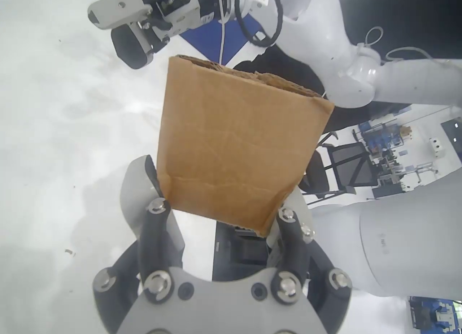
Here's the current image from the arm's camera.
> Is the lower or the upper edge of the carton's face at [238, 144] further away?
the lower edge
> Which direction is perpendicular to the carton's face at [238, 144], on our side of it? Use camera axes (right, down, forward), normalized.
(-0.01, 0.32, -0.95)
